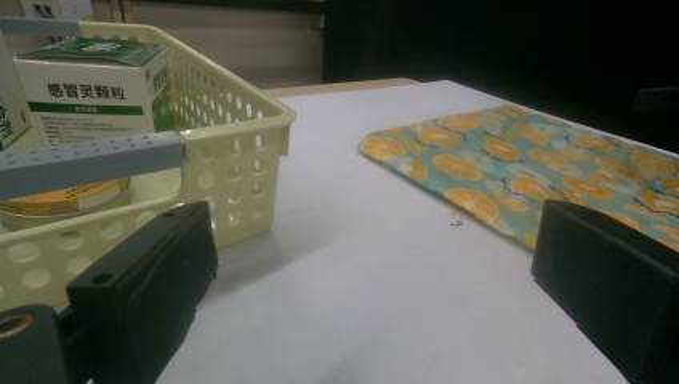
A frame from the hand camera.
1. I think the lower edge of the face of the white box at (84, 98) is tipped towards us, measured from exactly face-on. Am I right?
No.
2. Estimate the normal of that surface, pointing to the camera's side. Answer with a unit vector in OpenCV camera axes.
(0.23, 0.52, -0.82)
